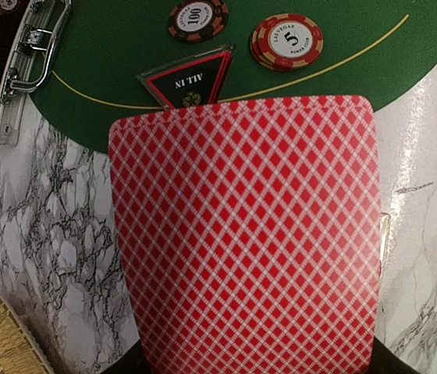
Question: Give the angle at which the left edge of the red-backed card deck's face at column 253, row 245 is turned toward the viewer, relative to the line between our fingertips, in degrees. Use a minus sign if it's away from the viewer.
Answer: -2

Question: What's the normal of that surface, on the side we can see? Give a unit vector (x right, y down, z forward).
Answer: [-0.18, 0.04, -0.98]

